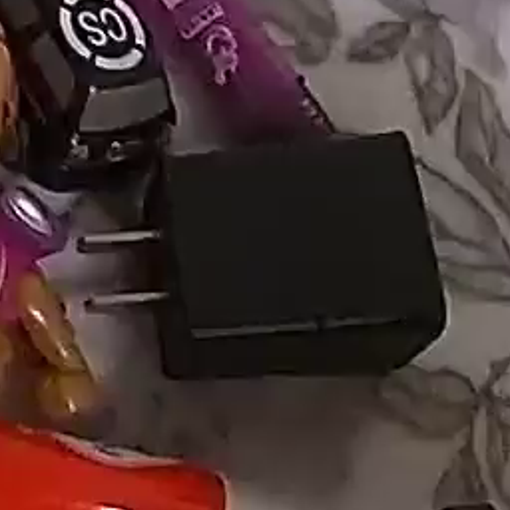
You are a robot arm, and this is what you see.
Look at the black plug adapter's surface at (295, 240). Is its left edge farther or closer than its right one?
closer
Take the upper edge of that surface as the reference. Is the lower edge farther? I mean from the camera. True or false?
false
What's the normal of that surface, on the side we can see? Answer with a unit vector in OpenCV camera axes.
[0.21, -0.36, -0.91]
